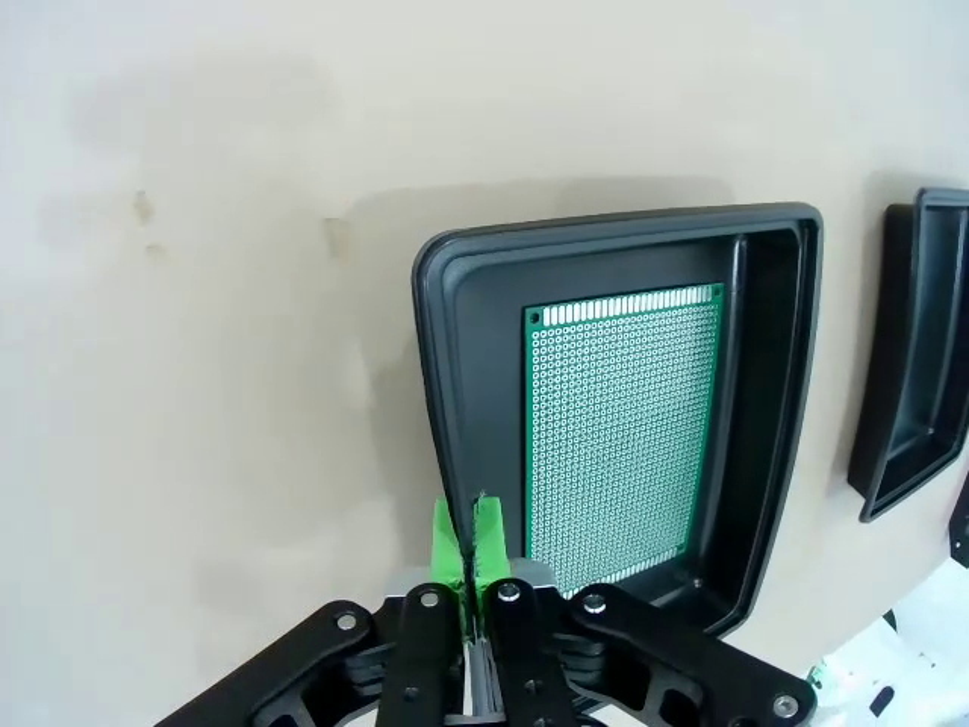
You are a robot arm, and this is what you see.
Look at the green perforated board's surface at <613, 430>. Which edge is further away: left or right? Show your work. Normal (right, down, forward): x=0.35, y=0.32, z=-0.88
Result: Right
